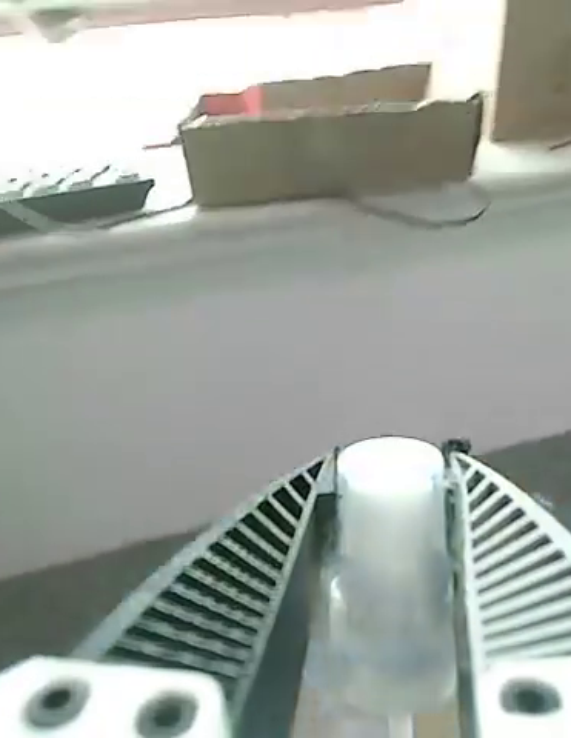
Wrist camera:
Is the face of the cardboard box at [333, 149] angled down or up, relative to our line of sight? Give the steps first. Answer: Normal (right, down, forward): (0.04, 0.68, -0.73)
Result: down
